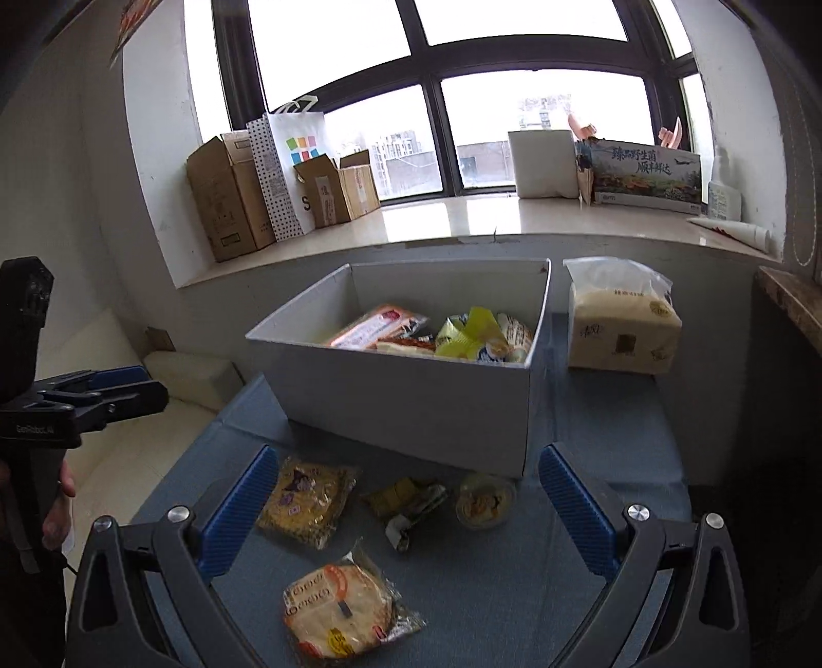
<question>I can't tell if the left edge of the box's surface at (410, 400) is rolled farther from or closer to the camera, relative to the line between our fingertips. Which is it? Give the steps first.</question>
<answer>Normal (right, down, forward): [-0.42, 0.52, -0.74]
Line between the fingertips: [1.00, 0.00, 0.02]
Result: farther</answer>
